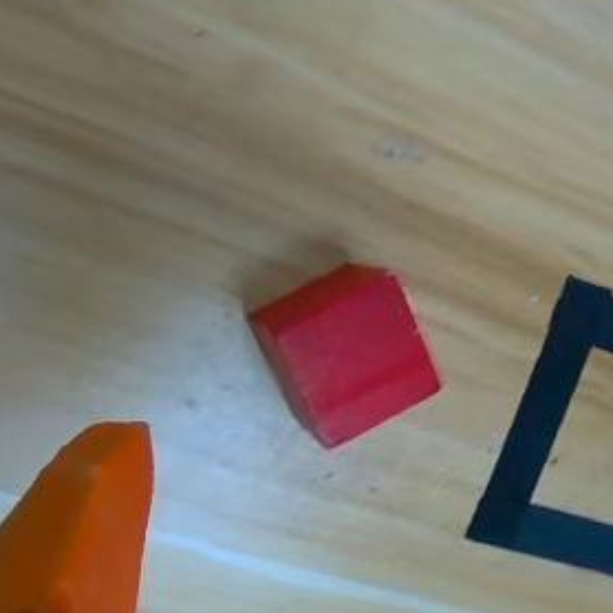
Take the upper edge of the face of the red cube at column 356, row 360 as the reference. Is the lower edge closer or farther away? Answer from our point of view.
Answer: Farther away.
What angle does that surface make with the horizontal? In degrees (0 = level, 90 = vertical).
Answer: 5 deg.
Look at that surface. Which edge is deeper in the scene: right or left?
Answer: The right edge.
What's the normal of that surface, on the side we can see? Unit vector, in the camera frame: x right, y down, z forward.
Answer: [0.25, 0.20, -0.95]
